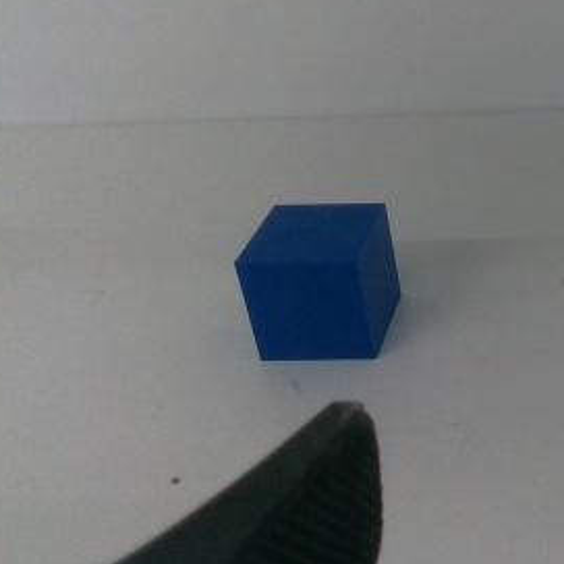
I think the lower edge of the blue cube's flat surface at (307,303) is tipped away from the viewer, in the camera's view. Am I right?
Yes.

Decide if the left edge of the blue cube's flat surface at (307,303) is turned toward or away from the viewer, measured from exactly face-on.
Away.

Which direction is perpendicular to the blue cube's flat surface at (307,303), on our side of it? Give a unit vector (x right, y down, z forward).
[-0.27, 0.56, -0.78]

